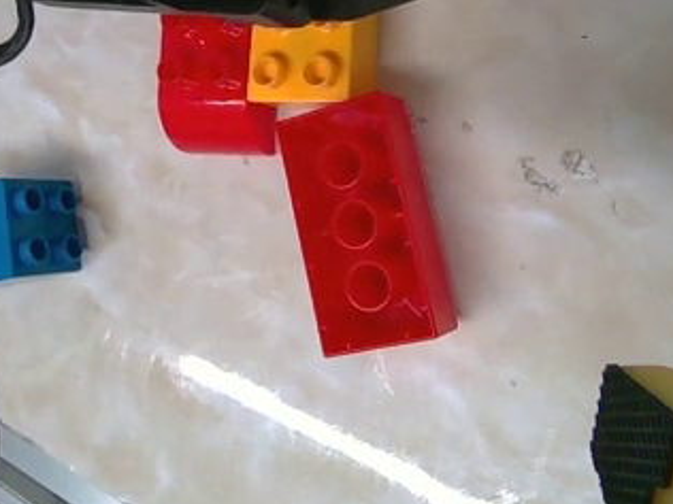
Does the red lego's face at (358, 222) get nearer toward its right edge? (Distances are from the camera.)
yes
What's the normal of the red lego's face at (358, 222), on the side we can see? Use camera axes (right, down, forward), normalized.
(-0.37, 0.02, -0.93)
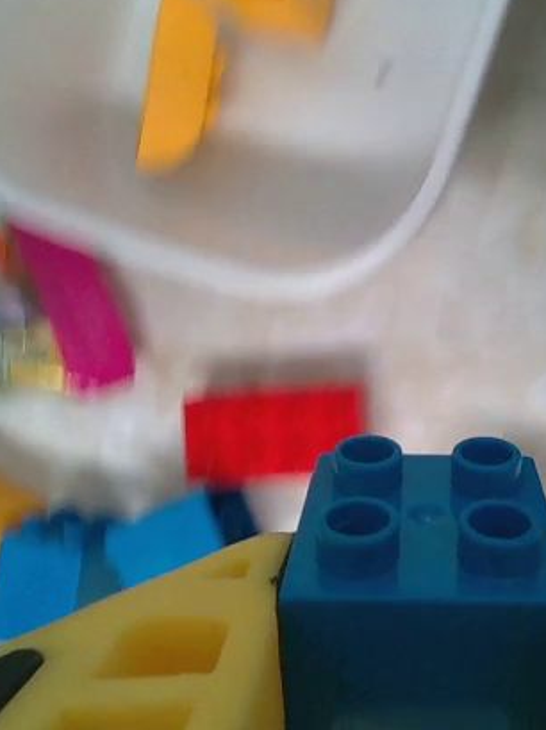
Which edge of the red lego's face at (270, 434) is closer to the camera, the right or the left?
the right edge
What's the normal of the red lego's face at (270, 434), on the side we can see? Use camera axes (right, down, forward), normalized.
(-0.31, 0.04, -0.95)
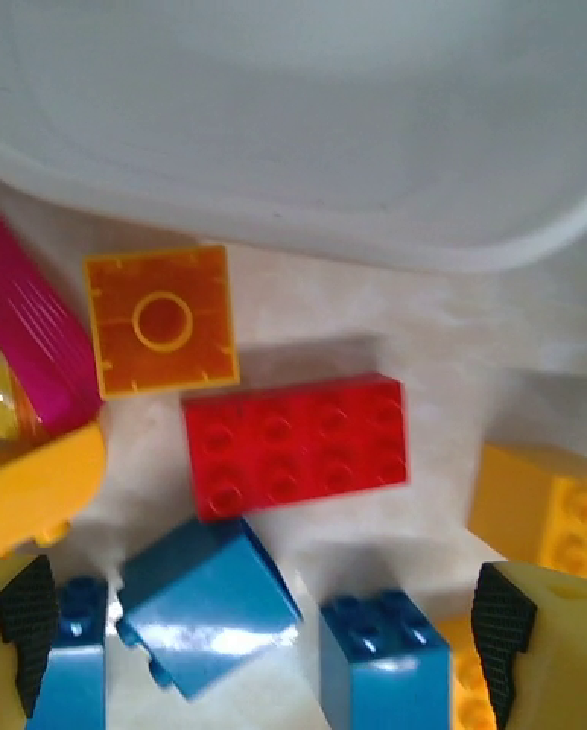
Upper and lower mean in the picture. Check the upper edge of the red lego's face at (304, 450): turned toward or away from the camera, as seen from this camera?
toward the camera
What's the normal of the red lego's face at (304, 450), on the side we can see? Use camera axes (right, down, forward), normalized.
(0.26, 0.12, -0.96)
